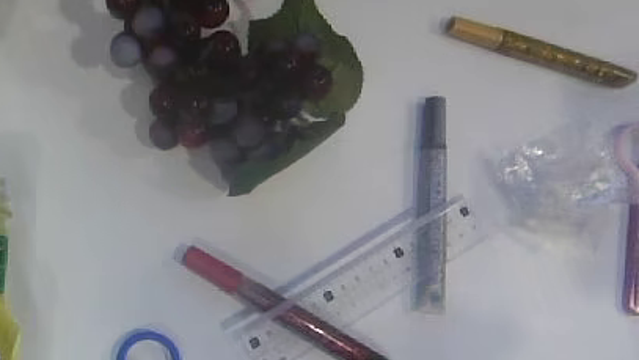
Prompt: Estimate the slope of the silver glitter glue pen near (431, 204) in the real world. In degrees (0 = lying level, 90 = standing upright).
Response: 1 degree.

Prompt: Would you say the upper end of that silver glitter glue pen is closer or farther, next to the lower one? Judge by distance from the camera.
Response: Farther.

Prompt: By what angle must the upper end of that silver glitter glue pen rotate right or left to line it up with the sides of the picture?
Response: Turn it left by 1 degree.

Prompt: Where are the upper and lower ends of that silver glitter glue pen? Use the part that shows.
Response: (432, 96) and (429, 312)

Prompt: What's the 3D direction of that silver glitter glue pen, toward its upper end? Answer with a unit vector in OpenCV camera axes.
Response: (0.04, -0.95, 0.30)

